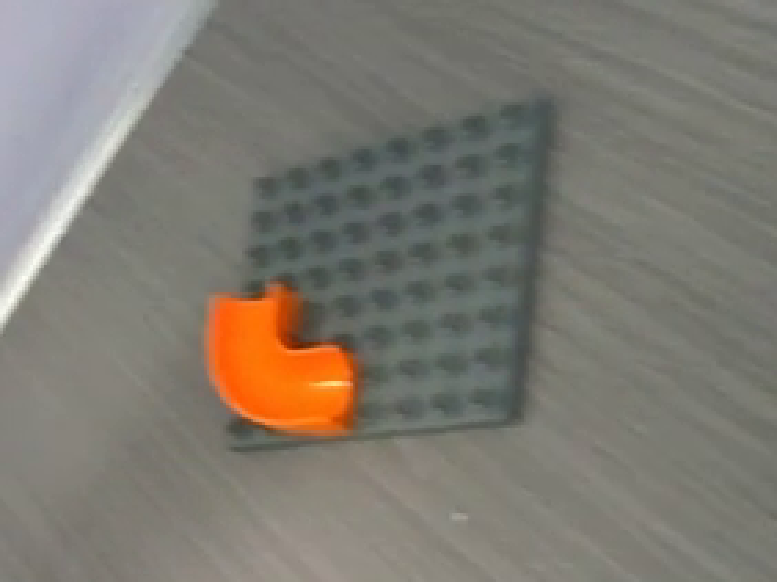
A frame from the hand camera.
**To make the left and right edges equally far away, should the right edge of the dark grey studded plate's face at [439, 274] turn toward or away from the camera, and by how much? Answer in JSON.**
{"turn": "away", "degrees": 28}

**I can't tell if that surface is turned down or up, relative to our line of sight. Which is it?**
Up.

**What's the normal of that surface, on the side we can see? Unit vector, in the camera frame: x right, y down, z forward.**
x=-0.47, y=-0.36, z=-0.81

